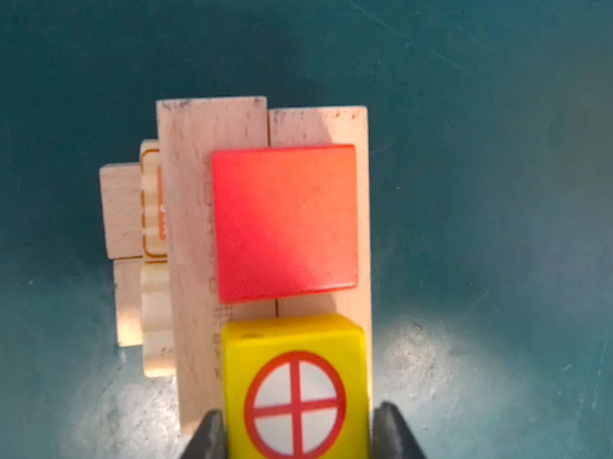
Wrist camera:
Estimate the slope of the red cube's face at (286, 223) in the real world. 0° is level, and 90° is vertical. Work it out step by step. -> Normal (right, down, forward): (0.15, 0.18, -0.97)
Up: (0.25, 0.24, -0.94)
Result: 7°.
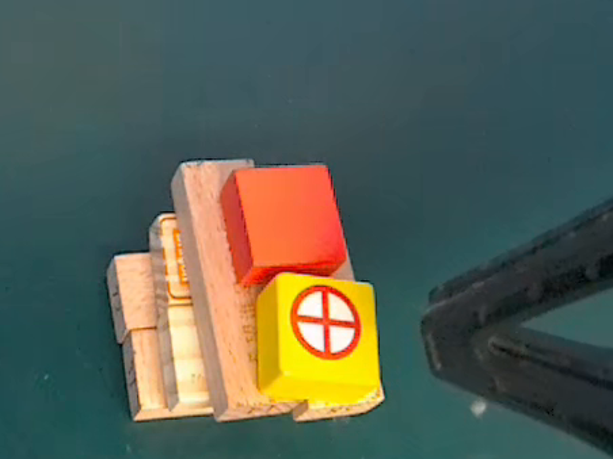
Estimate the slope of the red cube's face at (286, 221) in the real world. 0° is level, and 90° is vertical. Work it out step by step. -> Normal (right, down, forward): (0.39, -0.43, -0.82)
Up: (0.38, -0.39, -0.84)
Result: 3°.
